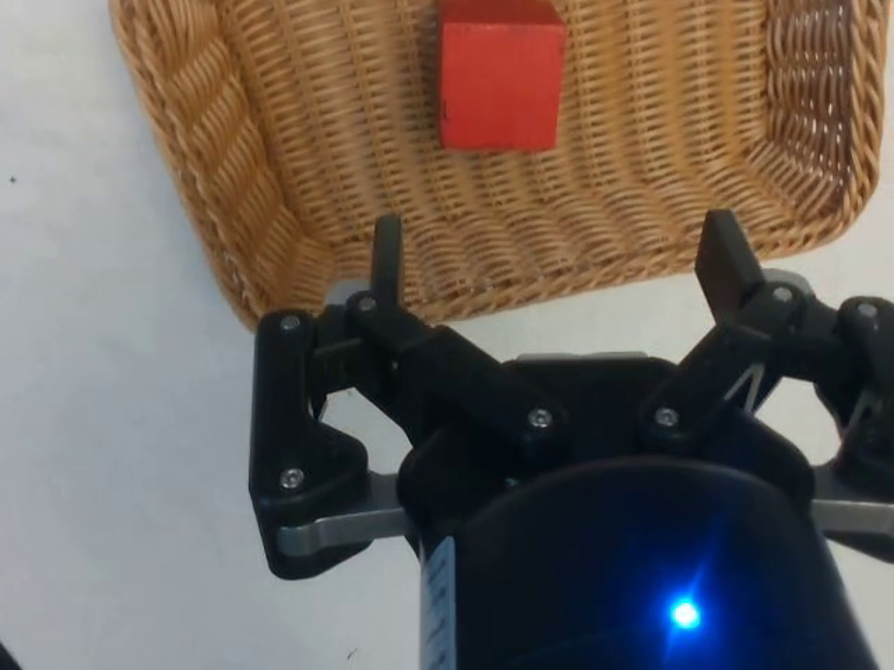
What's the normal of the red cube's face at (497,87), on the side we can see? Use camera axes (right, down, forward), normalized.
x=0.06, y=0.49, z=-0.87
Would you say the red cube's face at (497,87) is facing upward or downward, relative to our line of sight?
down
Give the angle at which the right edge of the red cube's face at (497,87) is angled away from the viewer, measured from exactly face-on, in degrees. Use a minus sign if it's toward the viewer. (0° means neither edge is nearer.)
7
